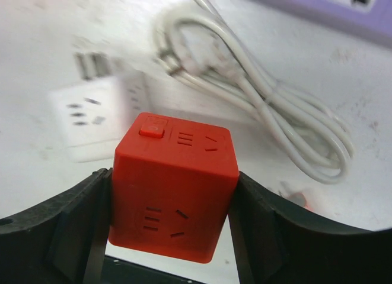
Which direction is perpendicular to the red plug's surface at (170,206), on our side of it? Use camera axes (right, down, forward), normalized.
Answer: (0.00, 0.39, -0.92)
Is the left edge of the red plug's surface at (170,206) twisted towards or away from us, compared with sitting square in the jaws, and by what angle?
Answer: Away by 5°
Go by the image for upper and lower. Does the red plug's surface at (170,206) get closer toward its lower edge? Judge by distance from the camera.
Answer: Nope
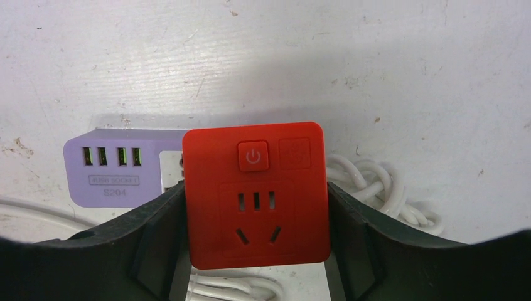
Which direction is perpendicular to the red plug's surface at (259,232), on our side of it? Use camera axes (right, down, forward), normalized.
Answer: (0.01, 0.04, -1.00)
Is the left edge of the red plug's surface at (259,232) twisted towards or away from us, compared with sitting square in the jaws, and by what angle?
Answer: 0°
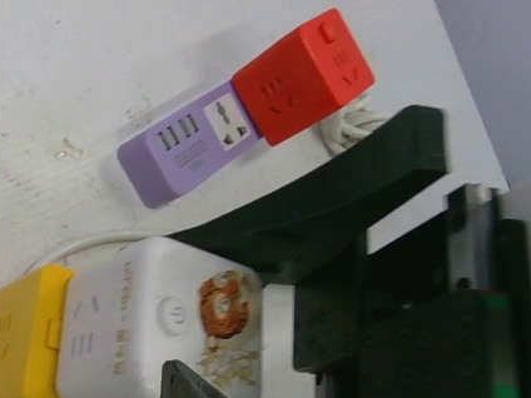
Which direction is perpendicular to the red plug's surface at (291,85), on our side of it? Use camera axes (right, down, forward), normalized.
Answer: (-0.46, 0.40, -0.80)
